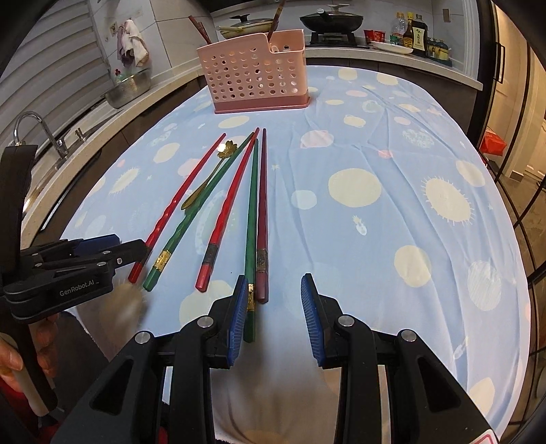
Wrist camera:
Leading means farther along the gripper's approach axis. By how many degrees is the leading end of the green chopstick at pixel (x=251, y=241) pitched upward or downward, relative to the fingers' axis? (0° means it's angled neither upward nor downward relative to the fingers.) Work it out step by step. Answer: Ends: upper (x=256, y=139); lower (x=250, y=342)
Axis, lower to upper (right, down, forward): [-0.03, -0.77, 0.64]
Fingers: [0.00, -0.22, 0.98]
Result: 37° up
